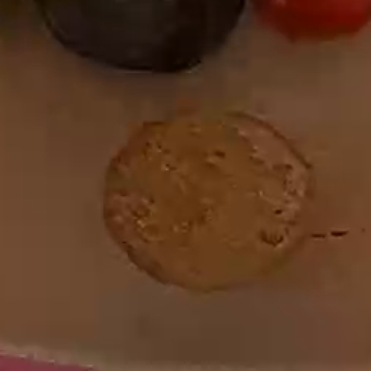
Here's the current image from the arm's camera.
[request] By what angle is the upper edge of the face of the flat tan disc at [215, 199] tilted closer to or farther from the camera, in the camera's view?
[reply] 0°
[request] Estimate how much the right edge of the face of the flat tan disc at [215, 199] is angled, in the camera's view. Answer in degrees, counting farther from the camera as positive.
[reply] 3
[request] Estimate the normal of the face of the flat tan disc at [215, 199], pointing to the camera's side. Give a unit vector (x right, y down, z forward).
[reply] [0.03, -0.01, -1.00]
